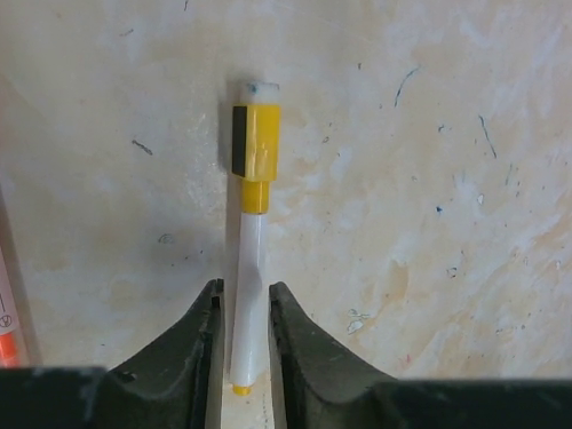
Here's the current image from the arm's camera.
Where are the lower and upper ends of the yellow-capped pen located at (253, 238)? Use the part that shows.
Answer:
(247, 395) and (259, 82)
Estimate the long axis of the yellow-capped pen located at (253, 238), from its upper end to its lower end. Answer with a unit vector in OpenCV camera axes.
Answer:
[-0.06, 0.95, 0.31]
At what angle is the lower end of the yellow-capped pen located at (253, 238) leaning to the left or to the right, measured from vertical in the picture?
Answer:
Left by 2°
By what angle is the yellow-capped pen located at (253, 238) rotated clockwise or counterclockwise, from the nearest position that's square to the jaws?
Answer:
CW by 3°
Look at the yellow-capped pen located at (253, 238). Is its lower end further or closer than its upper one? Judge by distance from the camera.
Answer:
Further
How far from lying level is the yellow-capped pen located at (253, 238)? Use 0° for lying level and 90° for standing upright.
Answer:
4°
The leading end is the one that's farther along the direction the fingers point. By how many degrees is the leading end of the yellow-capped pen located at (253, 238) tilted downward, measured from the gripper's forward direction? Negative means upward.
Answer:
-61
